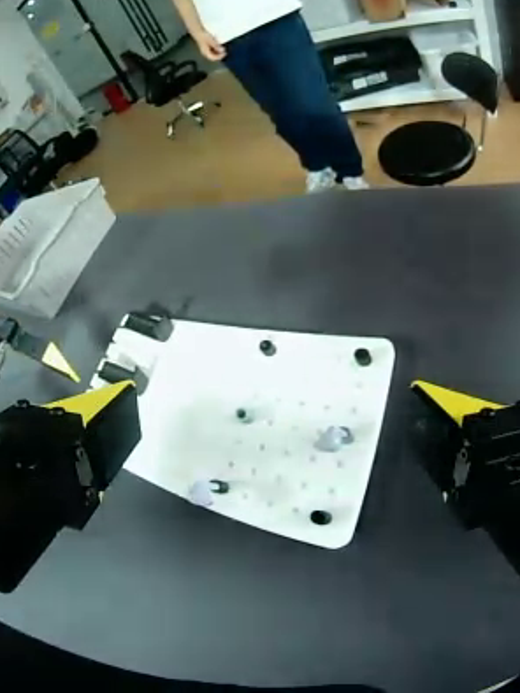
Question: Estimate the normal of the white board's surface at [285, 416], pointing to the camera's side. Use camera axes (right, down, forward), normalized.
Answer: (-0.41, -0.46, -0.79)

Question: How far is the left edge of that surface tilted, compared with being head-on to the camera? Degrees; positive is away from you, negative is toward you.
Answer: 22

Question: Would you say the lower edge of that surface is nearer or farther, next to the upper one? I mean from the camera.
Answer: Nearer

